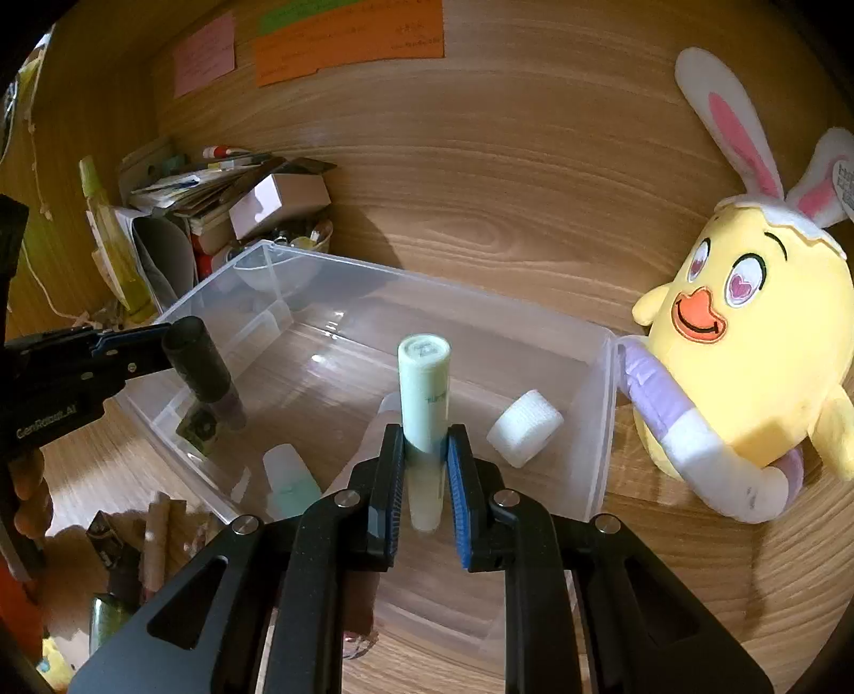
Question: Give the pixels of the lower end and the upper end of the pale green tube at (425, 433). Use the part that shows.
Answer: (425, 532) and (425, 334)

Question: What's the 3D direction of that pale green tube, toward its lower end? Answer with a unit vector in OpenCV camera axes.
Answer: x=0.00, y=0.86, z=0.50

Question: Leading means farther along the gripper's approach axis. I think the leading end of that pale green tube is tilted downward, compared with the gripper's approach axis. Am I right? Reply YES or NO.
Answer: YES

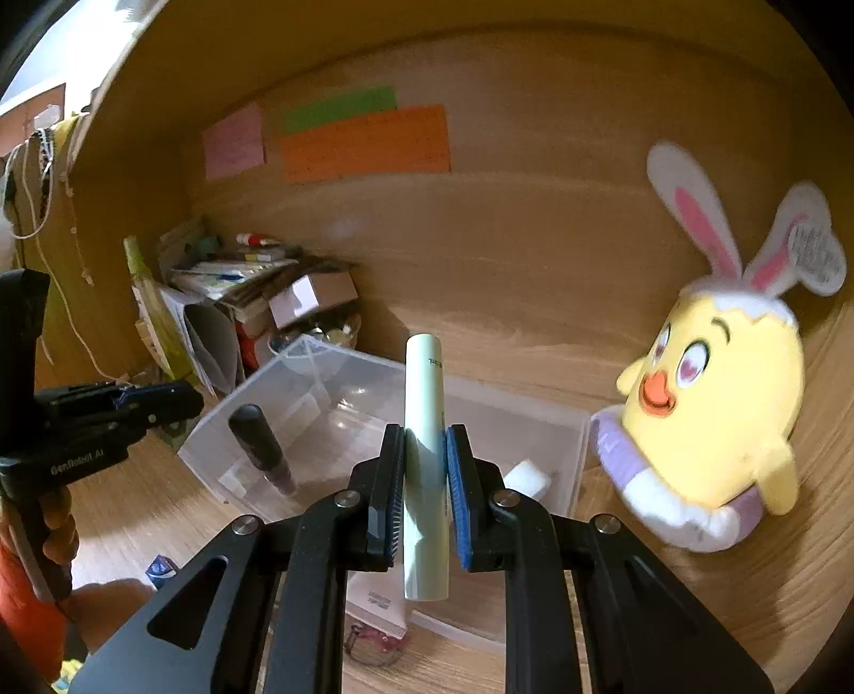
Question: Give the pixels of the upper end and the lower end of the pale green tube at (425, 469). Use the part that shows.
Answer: (424, 333) and (426, 601)

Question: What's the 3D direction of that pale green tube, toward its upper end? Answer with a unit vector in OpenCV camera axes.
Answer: x=-0.01, y=-0.83, z=0.56

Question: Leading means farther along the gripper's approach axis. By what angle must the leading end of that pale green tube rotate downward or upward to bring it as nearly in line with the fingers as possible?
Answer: Turn it 43 deg downward

